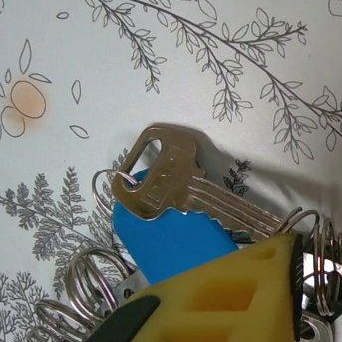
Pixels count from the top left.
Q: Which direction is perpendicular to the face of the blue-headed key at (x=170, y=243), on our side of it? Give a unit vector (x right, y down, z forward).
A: (-0.52, -0.04, -0.86)
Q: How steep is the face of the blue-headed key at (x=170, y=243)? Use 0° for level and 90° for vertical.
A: 21 degrees
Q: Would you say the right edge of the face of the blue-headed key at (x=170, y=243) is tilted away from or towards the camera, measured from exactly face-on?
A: Towards
